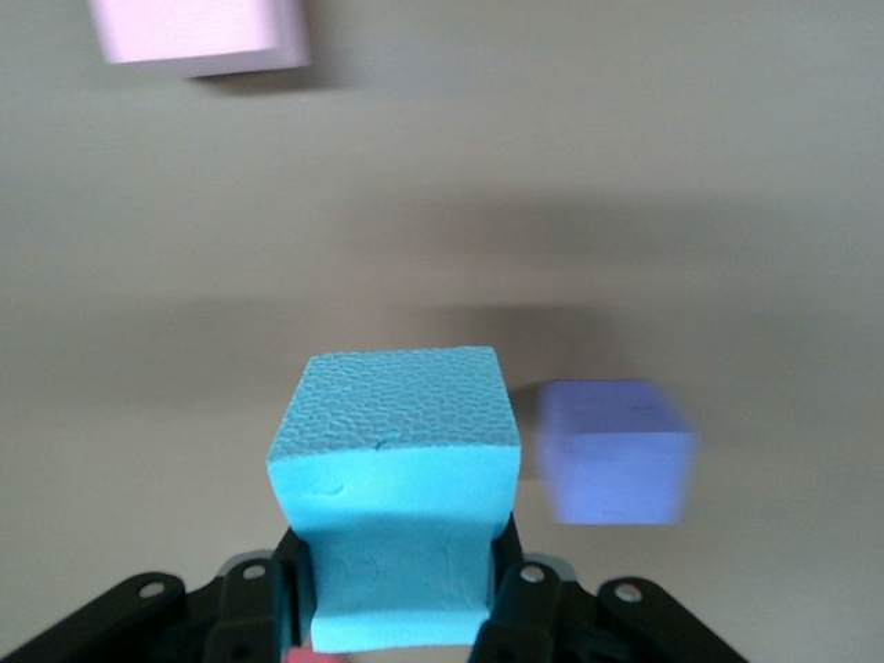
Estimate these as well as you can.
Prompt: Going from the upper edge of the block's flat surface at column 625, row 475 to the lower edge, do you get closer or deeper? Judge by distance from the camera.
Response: Deeper

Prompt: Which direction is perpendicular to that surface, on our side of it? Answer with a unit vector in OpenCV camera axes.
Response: x=0.02, y=0.36, z=-0.93

